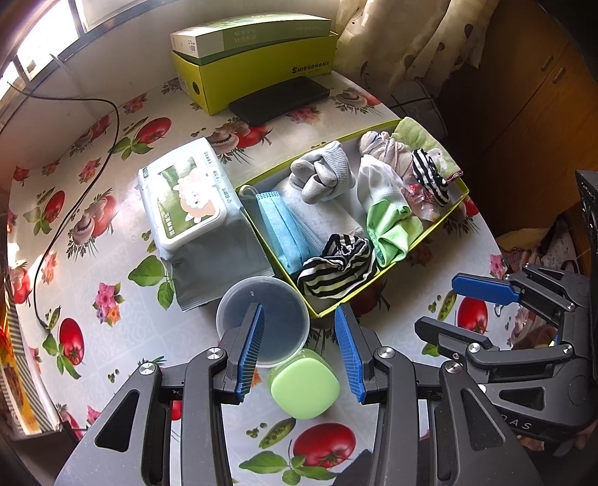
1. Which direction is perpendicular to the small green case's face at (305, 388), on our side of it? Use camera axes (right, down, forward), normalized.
x=0.09, y=-0.35, z=-0.93
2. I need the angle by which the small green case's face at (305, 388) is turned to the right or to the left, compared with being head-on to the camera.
7° to the right.
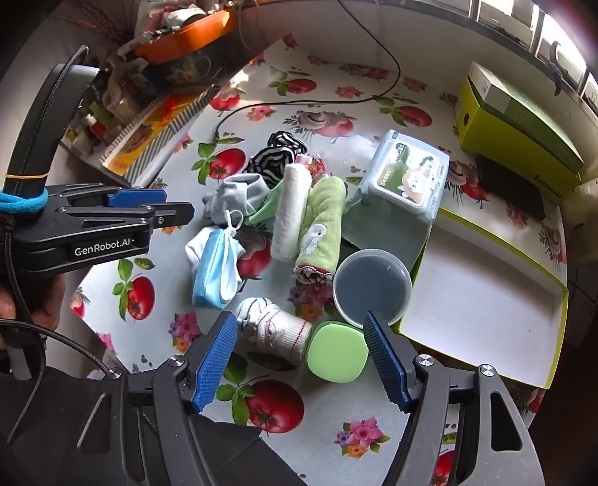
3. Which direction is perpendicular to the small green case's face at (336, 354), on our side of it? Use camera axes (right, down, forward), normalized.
x=-0.14, y=-0.38, z=-0.92
